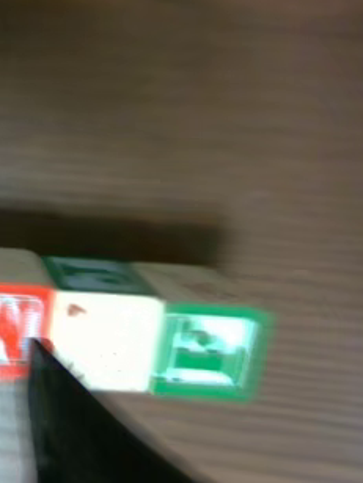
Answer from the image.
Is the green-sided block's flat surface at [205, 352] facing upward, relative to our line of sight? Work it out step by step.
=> Normal (right, down, forward): x=0.44, y=0.30, z=-0.85
Result: No
